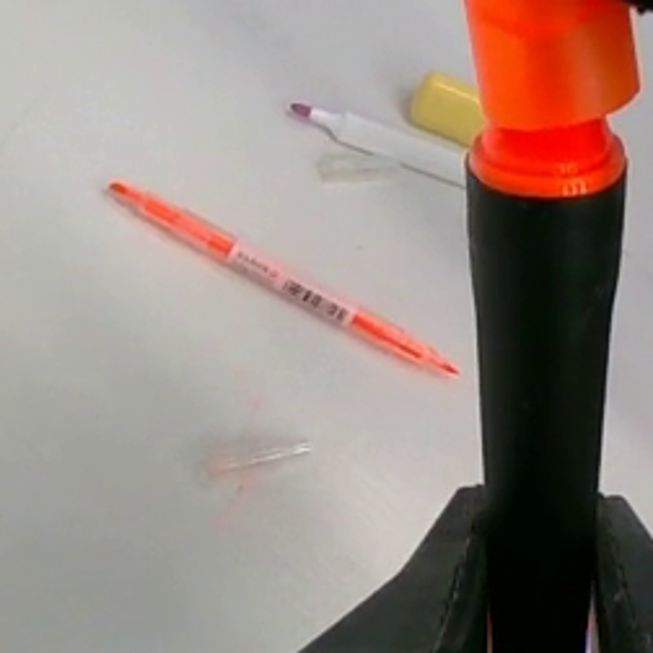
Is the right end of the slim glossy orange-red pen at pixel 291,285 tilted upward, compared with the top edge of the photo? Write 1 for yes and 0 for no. 0
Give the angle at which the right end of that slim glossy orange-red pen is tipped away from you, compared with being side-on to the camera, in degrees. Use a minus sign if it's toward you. 2
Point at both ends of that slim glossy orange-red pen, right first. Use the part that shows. 456,376 and 110,185
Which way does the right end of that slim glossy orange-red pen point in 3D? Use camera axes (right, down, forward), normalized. x=0.87, y=0.48, z=0.08
